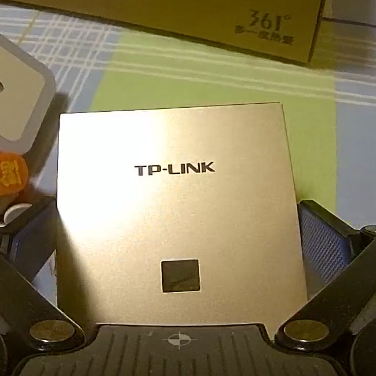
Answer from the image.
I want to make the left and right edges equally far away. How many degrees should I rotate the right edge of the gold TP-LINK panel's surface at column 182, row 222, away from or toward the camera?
0°
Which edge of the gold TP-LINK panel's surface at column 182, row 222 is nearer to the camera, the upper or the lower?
Lower
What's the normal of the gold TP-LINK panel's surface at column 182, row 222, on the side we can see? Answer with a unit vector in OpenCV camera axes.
[0.02, -0.24, -0.97]
